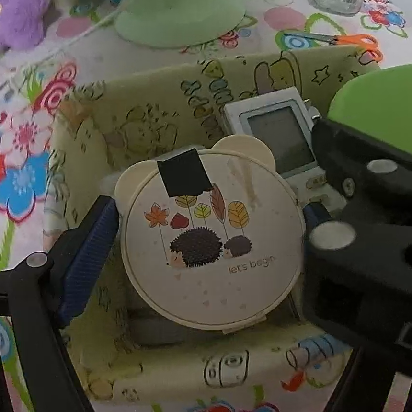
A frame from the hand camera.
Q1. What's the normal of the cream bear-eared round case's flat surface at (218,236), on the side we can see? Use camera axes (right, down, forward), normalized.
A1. (0.00, -0.23, -0.97)

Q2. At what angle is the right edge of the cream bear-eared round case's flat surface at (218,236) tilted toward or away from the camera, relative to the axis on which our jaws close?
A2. 0°

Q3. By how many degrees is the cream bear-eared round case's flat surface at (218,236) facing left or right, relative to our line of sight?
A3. 2° right

